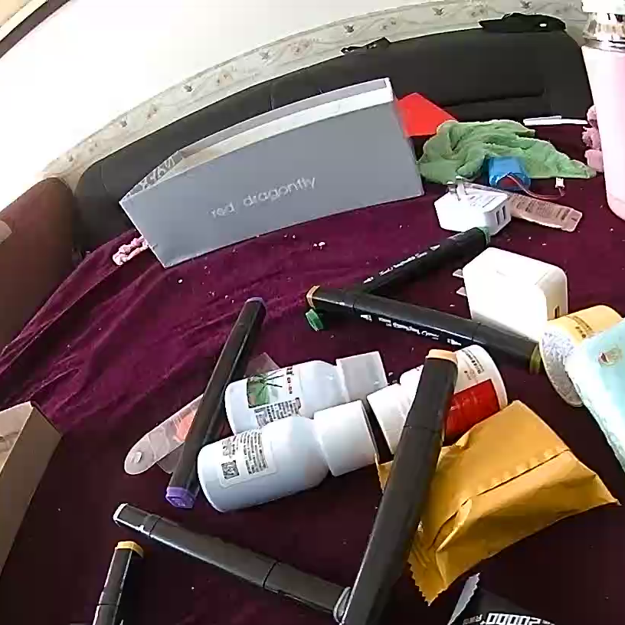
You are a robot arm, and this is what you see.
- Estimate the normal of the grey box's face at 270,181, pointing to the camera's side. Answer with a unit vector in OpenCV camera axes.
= x=-0.13, y=0.59, z=-0.80
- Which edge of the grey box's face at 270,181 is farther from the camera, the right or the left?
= left
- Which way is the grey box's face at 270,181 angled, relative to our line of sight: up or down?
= down
